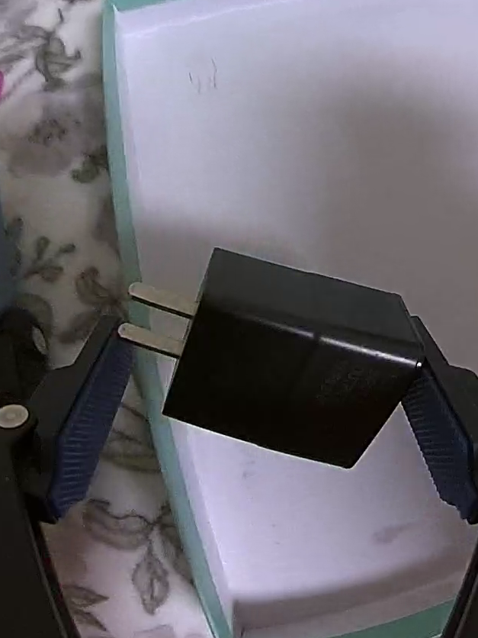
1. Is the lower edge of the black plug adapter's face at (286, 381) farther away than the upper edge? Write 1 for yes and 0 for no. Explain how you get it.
Normal (right, down, forward): (-0.13, 0.45, -0.89)
Result: 1
